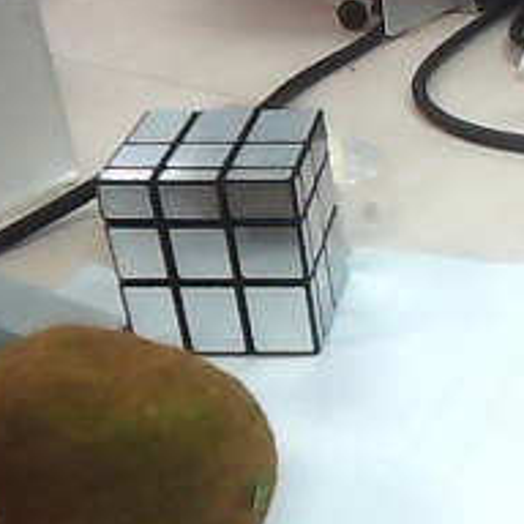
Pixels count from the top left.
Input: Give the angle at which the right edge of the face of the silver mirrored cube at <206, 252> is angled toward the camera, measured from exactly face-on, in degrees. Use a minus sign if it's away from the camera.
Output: 15
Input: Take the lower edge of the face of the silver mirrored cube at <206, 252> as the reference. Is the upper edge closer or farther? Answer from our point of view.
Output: closer
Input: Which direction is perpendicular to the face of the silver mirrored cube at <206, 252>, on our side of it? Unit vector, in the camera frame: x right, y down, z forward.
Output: x=-0.20, y=0.43, z=-0.88
